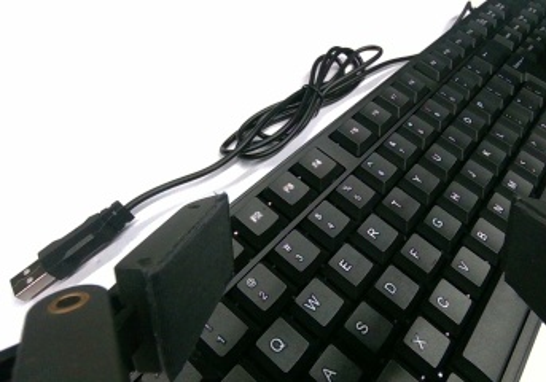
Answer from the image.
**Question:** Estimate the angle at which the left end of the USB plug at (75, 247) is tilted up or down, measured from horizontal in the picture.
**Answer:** 37° down

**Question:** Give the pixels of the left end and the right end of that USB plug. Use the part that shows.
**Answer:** (13, 294) and (126, 209)

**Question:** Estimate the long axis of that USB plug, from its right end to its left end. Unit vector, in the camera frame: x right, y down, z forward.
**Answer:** (-0.70, 0.65, -0.31)

